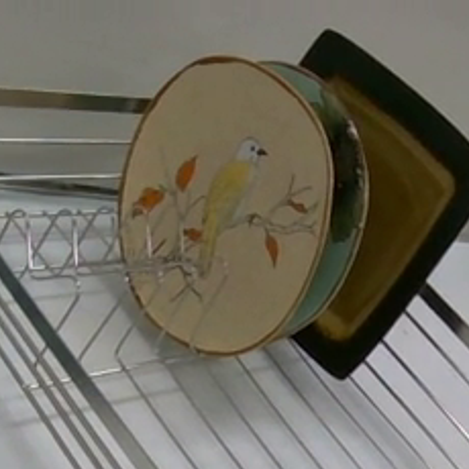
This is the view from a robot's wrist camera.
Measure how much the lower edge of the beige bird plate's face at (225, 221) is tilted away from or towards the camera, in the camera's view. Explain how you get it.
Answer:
Normal (right, down, forward): [-0.64, -0.11, -0.76]
Result: Towards by 9 degrees.
